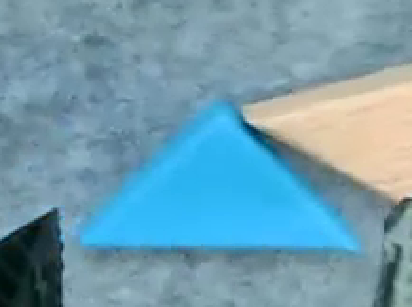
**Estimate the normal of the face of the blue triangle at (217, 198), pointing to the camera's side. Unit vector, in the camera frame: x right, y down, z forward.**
x=0.04, y=0.35, z=-0.94

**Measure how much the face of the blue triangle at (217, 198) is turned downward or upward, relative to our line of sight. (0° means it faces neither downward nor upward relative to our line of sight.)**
down by 23°

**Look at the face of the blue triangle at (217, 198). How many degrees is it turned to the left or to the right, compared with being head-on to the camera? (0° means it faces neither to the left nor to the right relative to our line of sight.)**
right by 3°

